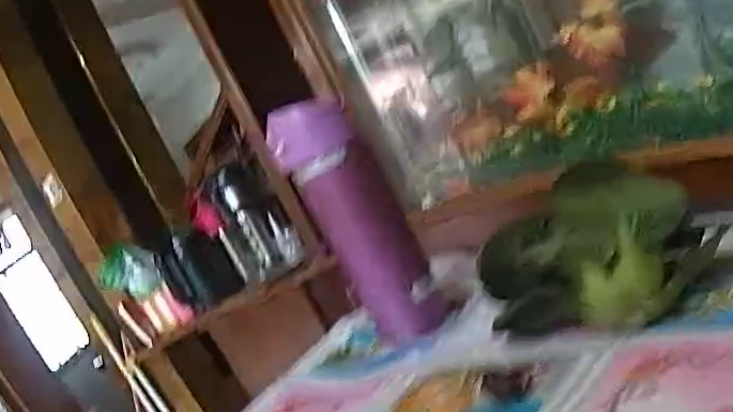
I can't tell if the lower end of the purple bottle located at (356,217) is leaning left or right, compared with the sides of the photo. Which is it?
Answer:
Right.
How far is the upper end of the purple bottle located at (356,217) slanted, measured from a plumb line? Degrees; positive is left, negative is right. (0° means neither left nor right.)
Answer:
2
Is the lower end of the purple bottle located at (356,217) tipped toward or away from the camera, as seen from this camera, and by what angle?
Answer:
Away by 4°.
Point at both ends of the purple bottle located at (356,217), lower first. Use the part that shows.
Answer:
(422,335) and (291,101)
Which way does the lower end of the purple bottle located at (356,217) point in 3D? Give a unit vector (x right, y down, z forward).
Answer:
x=0.47, y=0.88, z=0.05
